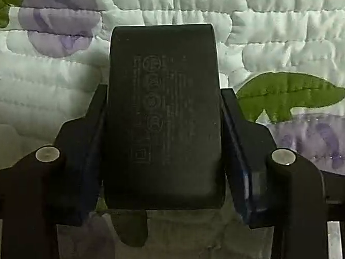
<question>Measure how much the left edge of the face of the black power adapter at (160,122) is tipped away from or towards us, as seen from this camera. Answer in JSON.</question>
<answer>{"direction": "away", "degrees": 6}</answer>
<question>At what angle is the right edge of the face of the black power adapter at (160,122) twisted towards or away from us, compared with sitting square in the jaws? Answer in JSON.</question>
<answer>{"direction": "towards", "degrees": 5}</answer>
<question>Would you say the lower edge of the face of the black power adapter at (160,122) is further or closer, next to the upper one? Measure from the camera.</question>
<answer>Closer.</answer>
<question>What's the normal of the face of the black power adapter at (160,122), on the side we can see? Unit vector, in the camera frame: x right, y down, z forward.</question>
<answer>x=-0.06, y=-0.15, z=-0.99</answer>
